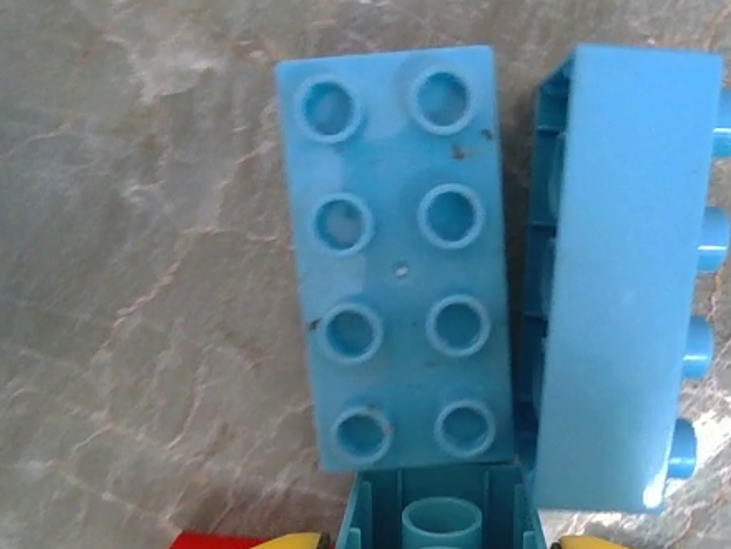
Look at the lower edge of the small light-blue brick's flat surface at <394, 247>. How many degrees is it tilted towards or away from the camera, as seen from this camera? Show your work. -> Normal (right, down, forward): x=-0.12, y=0.12, z=-0.98
Result: Away by 5°
